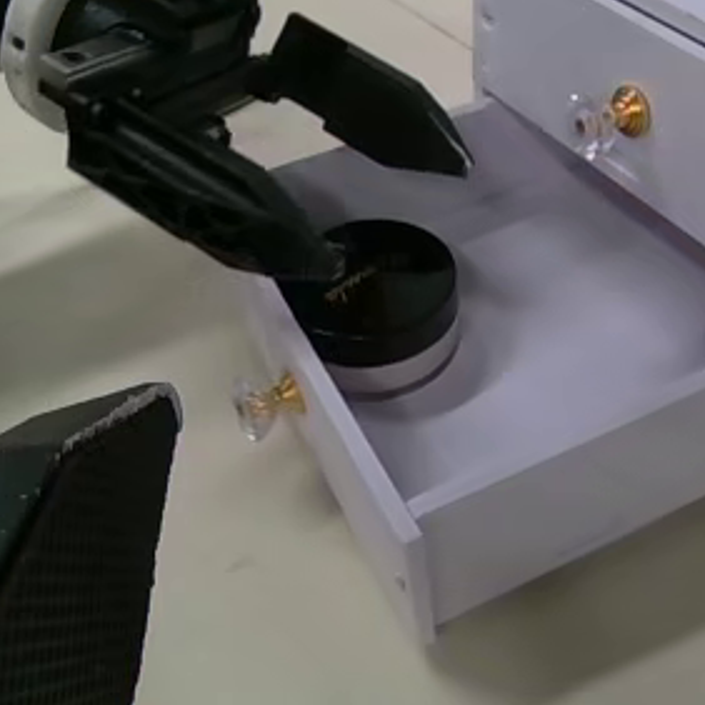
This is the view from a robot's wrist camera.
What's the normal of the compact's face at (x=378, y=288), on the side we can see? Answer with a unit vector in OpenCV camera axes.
(-0.06, -0.64, -0.77)

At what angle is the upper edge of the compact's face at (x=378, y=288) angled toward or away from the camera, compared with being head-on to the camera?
Away by 44 degrees.

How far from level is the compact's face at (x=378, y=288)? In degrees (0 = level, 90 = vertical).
6 degrees.

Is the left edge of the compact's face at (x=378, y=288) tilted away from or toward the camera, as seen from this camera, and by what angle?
Away by 3 degrees.

